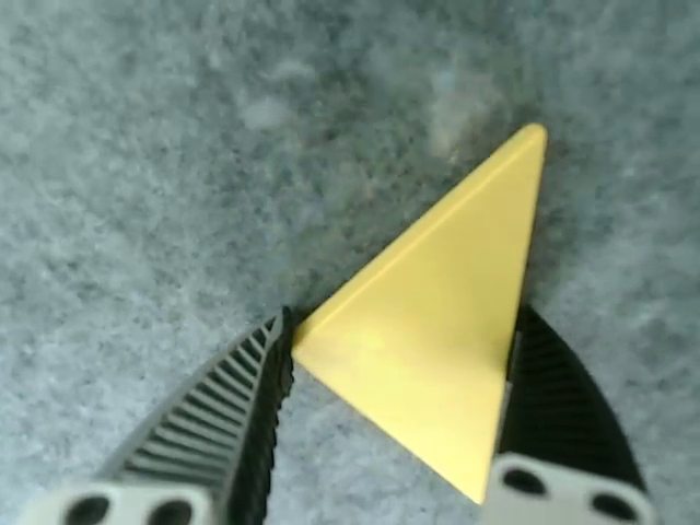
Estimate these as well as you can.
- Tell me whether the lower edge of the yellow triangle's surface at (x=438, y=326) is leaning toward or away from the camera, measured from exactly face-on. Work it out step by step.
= Normal (right, down, forward): (-0.03, 0.43, -0.90)
Result: away
